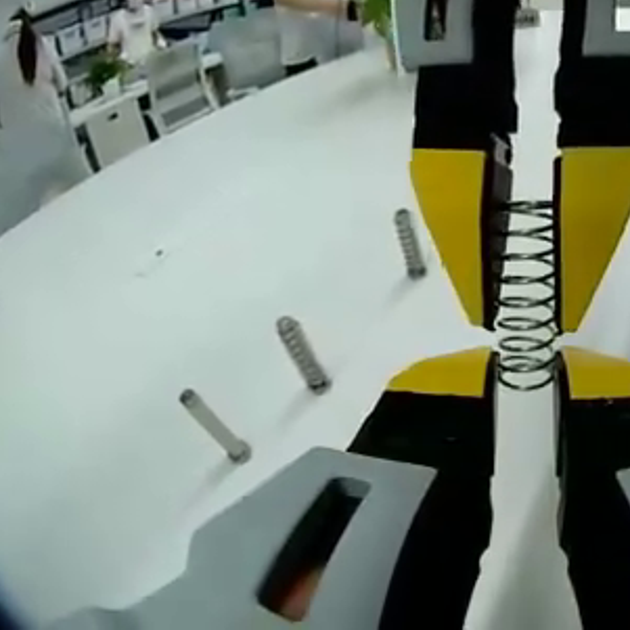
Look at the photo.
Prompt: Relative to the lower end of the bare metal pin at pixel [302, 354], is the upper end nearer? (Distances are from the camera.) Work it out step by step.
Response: Ends: upper [283, 317]; lower [322, 391]
Axis, lower to upper (right, down, forward): (-0.31, -0.73, -0.61)
Result: yes

